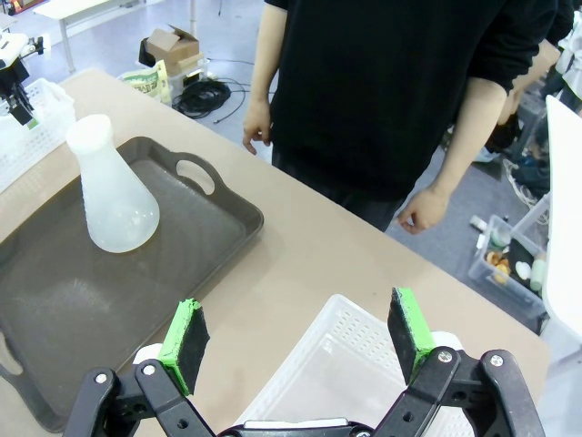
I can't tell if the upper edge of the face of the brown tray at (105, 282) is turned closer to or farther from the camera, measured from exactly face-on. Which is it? farther from the camera
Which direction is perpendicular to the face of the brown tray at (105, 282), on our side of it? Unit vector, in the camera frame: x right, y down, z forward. x=0.10, y=-0.59, z=-0.80
